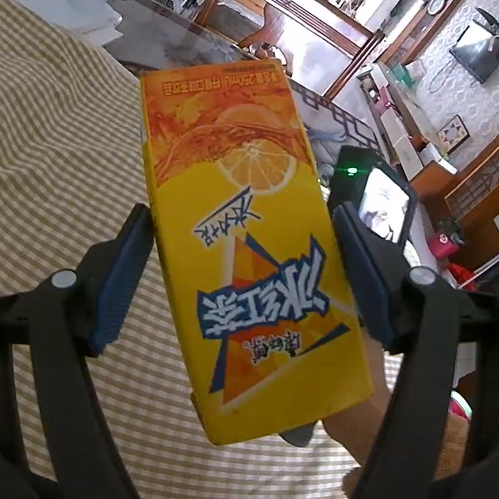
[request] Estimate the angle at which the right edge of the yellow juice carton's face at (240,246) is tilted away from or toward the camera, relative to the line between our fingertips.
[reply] 1 degree away
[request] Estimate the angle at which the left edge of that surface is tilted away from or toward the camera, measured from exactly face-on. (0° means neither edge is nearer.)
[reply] 1 degree toward
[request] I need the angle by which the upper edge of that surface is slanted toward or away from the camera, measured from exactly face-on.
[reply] 9 degrees away
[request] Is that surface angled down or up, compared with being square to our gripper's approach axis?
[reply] up
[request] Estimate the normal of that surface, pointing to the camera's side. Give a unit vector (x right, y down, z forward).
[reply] [0.05, -0.15, -0.99]
